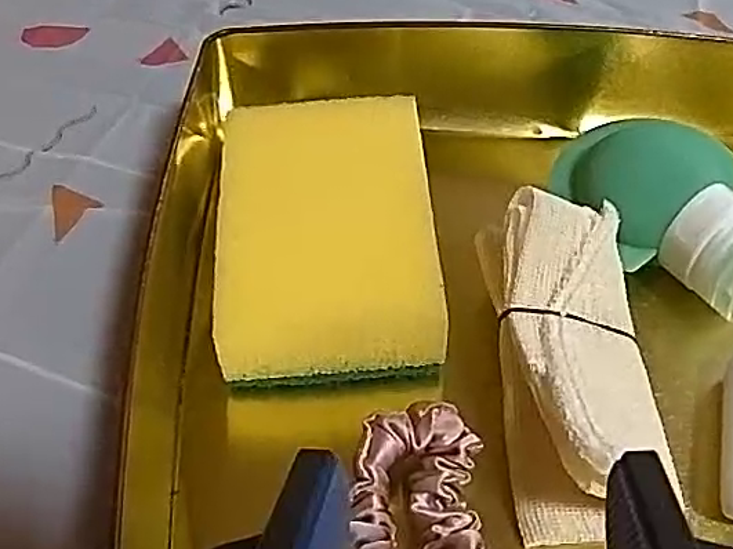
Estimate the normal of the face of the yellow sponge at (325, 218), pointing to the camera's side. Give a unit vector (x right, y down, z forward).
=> x=0.02, y=-0.58, z=-0.82
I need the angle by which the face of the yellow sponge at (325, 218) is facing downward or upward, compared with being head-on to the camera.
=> up by 39°
